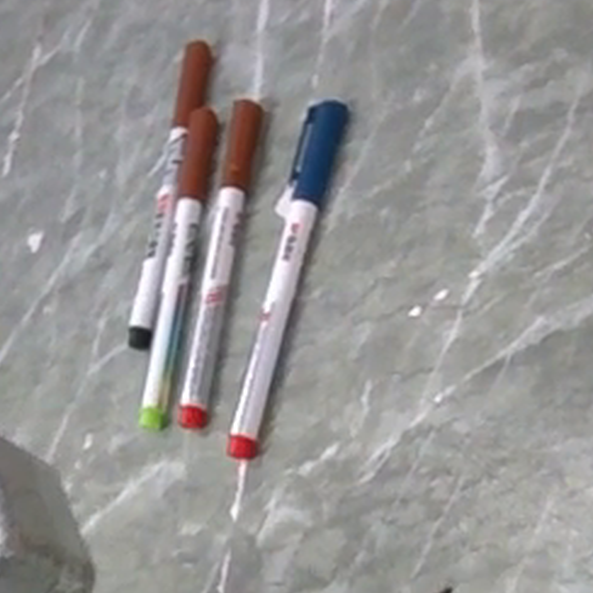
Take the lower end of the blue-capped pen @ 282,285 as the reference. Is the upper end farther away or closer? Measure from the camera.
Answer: farther away
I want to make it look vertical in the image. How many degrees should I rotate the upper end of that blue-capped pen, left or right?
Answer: turn it left by 14°
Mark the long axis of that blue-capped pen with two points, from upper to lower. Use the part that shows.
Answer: 330,99 and 238,459
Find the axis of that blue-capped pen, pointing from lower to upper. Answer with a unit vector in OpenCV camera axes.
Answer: x=0.24, y=-0.92, z=0.31
